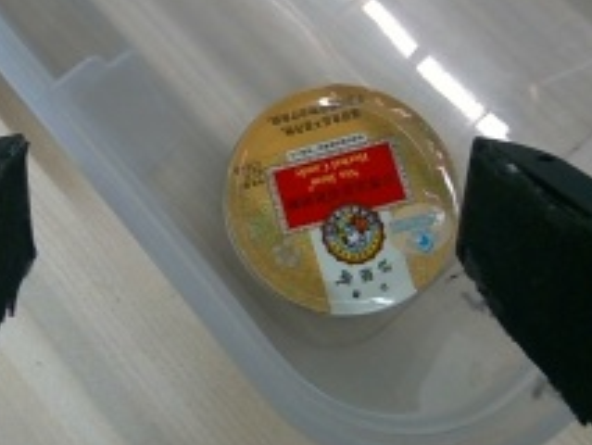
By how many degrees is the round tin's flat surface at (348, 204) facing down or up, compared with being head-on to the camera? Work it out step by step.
Normal (right, down, forward): (0.08, -0.07, -0.99)
Result: 6° up
